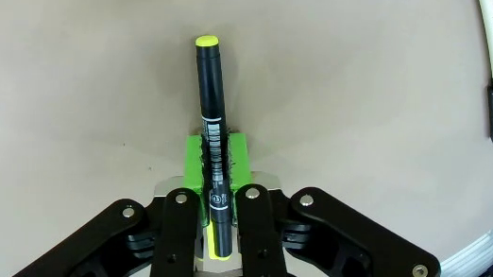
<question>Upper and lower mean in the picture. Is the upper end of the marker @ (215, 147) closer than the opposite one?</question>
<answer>Yes.</answer>
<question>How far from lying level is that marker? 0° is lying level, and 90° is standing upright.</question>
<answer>13 degrees.</answer>
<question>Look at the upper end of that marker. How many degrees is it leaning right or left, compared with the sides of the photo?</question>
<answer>4 degrees left.</answer>
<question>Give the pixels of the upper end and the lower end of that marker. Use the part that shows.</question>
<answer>(205, 36) and (223, 258)</answer>
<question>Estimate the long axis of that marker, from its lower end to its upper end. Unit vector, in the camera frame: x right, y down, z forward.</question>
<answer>x=-0.06, y=-0.94, z=-0.35</answer>
